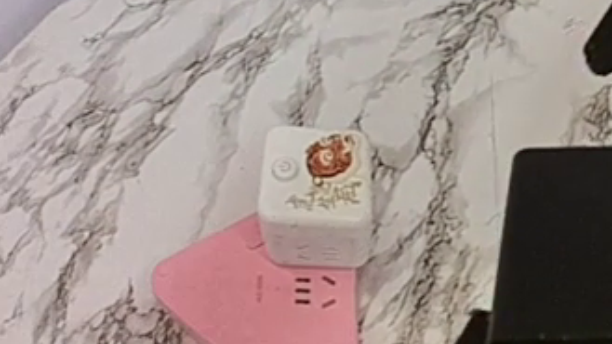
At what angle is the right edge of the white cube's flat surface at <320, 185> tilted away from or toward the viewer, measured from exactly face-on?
1 deg toward.
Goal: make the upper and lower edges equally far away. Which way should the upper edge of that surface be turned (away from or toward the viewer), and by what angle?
Turn it 30 deg toward the viewer.
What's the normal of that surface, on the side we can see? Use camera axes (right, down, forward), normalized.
(-0.03, -0.51, -0.86)
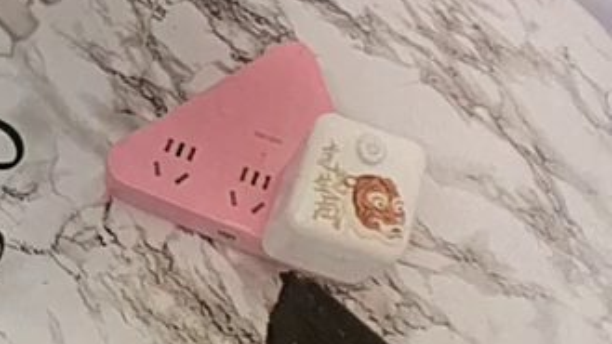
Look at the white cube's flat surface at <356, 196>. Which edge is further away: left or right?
Right.
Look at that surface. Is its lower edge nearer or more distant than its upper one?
Nearer.
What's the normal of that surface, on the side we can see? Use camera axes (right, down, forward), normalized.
(0.25, -0.32, -0.91)
